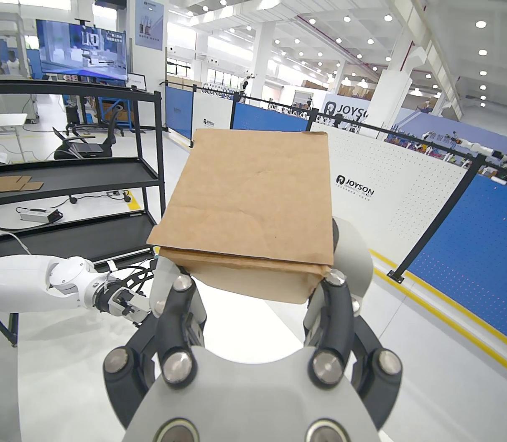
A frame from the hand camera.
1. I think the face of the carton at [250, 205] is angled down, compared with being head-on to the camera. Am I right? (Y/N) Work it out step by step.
Normal (right, down, forward): (-0.09, -0.43, -0.90)
Result: N
